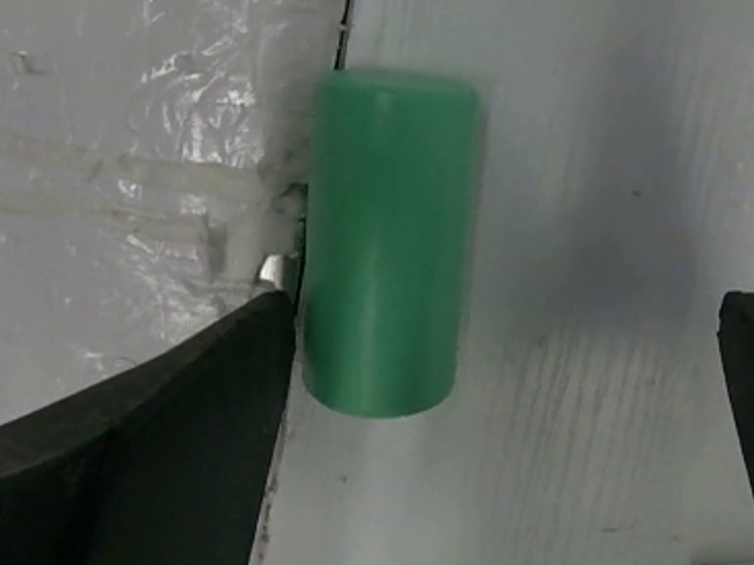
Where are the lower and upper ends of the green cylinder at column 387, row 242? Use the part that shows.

column 386, row 416 and column 388, row 72

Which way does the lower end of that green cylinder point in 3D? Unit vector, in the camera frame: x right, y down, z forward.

x=0.00, y=0.94, z=0.33

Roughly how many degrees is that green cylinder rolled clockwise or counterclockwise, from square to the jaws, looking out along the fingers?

3° clockwise.

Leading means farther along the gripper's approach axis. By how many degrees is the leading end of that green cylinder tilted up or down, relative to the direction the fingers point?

53° up.

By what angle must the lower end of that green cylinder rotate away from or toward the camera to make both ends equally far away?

Turn it 17° toward the camera.

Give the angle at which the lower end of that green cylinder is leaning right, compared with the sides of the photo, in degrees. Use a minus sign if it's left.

0

